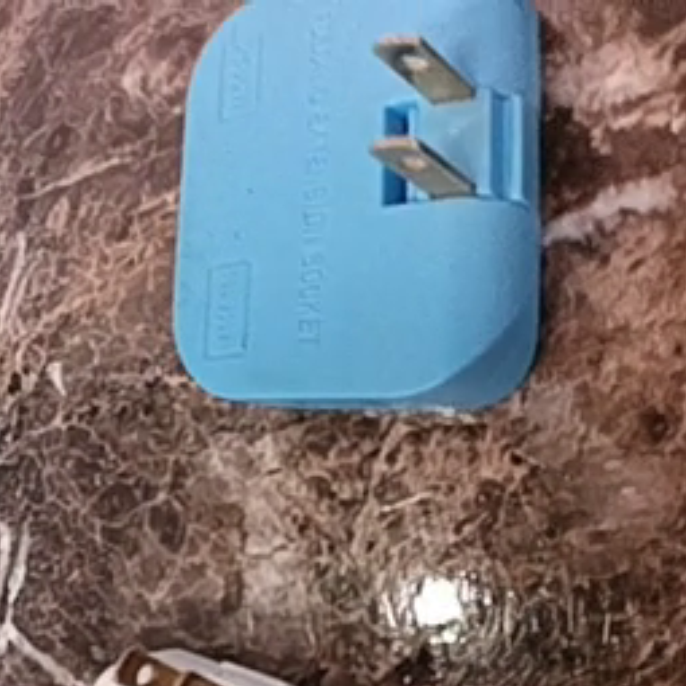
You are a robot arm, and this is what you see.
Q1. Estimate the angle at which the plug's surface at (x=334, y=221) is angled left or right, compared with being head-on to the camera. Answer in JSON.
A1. {"direction": "left", "degrees": 40}

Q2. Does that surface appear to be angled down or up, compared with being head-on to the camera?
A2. up

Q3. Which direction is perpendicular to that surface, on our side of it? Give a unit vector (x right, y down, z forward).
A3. [-0.62, -0.15, -0.77]

